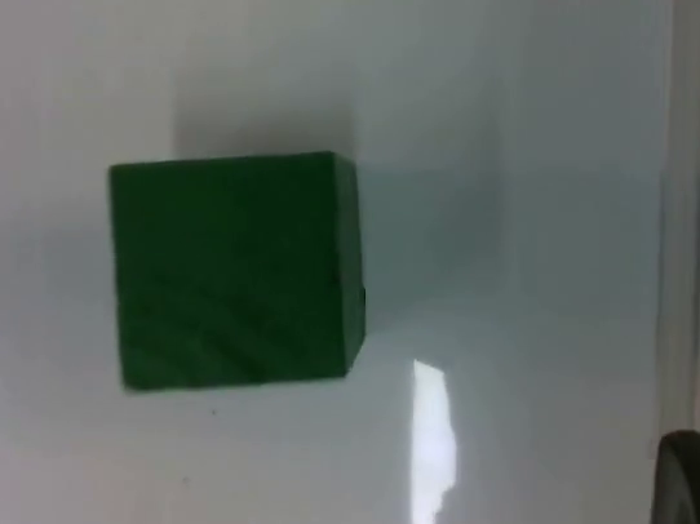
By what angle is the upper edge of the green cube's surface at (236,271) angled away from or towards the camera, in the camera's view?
2° towards
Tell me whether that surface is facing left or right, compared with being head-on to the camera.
left
